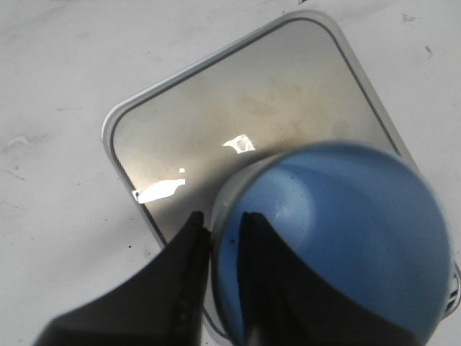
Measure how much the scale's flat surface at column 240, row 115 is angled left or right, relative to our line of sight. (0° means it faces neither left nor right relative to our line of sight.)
7° right
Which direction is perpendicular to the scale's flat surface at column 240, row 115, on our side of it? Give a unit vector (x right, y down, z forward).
[0.09, 0.03, -1.00]
